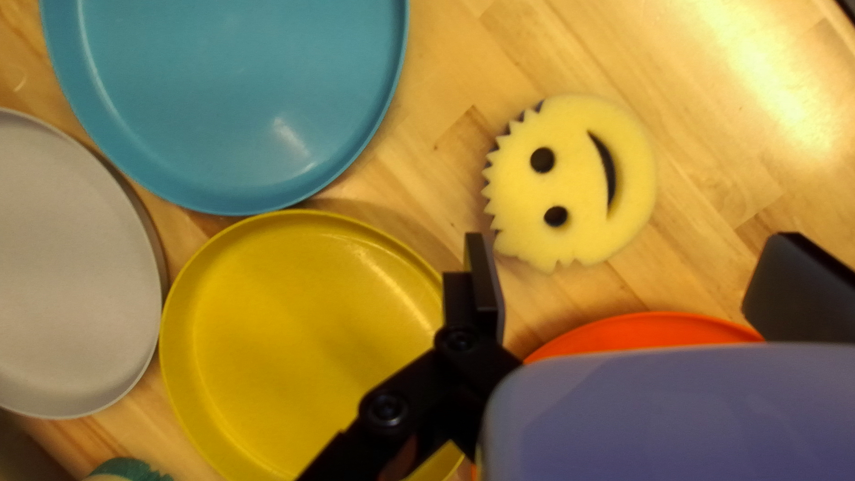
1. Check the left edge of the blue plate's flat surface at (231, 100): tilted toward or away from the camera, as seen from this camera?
Away from the camera.
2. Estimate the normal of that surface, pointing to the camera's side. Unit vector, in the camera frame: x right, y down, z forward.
(-0.15, 0.23, -0.96)
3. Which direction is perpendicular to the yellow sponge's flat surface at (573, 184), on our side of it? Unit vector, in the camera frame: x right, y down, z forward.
(-0.15, 0.22, -0.96)
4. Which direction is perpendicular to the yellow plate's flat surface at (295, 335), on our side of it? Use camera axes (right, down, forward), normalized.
(-0.15, 0.23, -0.96)
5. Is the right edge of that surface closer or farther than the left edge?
Closer.
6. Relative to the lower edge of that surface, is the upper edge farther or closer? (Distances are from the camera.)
Closer.
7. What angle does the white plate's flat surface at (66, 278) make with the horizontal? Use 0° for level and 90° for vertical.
0 deg.
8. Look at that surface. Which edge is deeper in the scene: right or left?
The left edge.
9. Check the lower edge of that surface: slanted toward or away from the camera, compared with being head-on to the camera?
Away from the camera.
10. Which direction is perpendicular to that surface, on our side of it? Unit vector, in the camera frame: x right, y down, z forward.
(-0.15, 0.23, -0.96)
